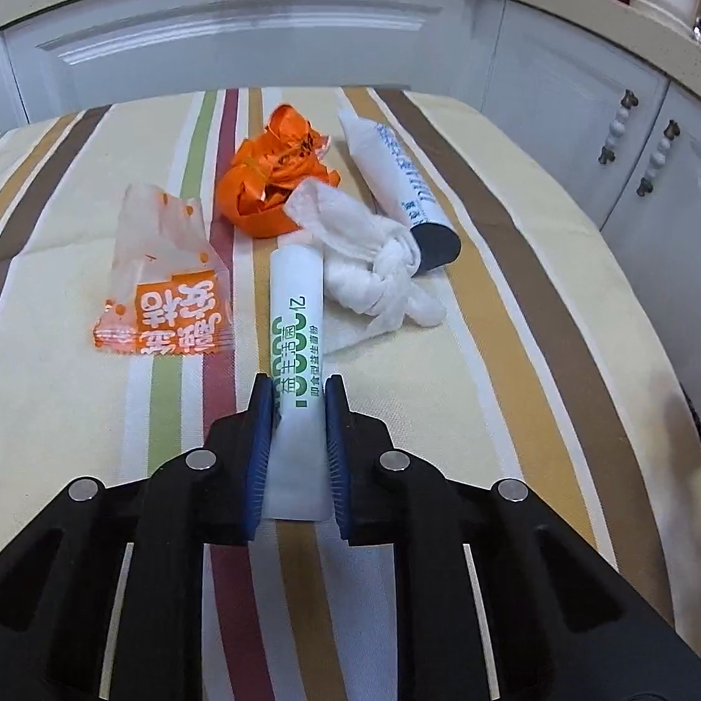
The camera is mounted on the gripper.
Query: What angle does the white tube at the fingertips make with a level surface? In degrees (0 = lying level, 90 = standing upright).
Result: 9 degrees
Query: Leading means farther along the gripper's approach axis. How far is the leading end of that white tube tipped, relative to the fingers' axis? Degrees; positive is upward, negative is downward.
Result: 44
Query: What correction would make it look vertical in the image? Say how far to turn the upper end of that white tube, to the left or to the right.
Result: 0 degrees
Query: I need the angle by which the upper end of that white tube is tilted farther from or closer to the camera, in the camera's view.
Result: 20 degrees farther
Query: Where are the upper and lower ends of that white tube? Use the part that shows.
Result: (x=298, y=244) and (x=298, y=520)
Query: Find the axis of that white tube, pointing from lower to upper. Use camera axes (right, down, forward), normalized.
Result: x=-0.06, y=-0.92, z=0.38
